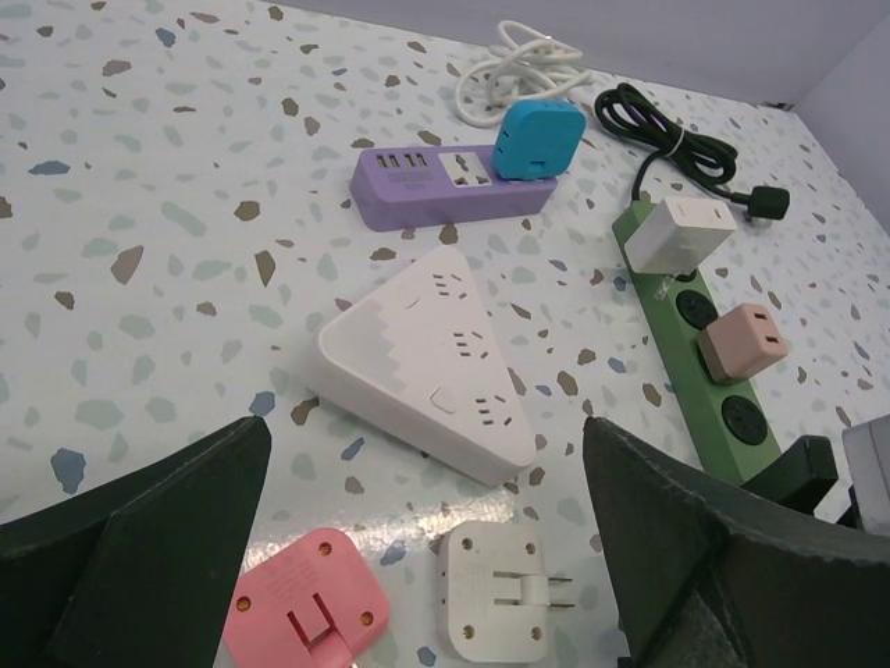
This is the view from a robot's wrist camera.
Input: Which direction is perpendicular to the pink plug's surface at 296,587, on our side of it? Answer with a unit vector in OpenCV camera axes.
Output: [0.34, -0.50, -0.80]
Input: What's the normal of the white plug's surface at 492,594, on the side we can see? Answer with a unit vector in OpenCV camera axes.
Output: [0.34, -0.49, -0.80]
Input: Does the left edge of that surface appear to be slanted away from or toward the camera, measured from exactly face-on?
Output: toward
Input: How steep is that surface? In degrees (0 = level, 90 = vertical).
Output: 1°
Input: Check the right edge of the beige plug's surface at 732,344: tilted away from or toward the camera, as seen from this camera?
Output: toward
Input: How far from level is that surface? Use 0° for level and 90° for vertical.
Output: 86°
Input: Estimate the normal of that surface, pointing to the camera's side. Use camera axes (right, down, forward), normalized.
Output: [-0.90, -0.07, -0.42]
